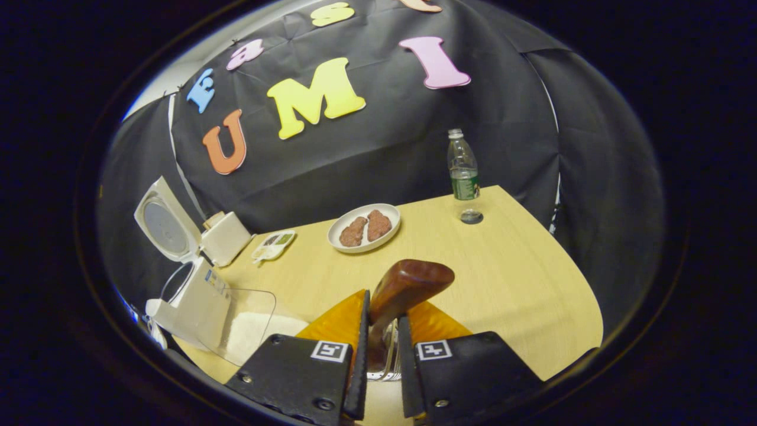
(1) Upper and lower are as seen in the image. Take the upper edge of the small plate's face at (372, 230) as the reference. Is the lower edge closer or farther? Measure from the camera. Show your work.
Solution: Normal (right, down, forward): [-0.34, -0.80, -0.49]
Result: Closer.
